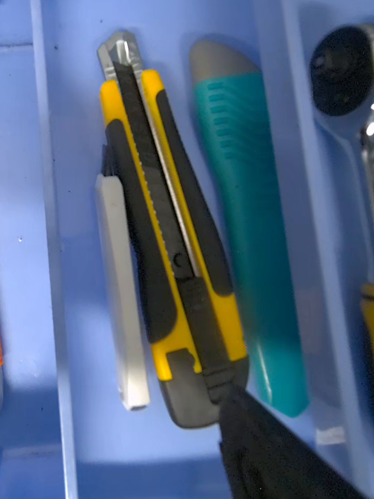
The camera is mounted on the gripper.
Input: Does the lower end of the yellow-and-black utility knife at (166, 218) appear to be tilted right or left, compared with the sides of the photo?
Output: right
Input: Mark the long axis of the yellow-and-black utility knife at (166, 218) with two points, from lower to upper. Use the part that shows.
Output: (222, 425) and (115, 32)
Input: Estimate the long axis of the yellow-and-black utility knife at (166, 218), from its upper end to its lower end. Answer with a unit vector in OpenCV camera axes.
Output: (0.25, 0.97, 0.03)
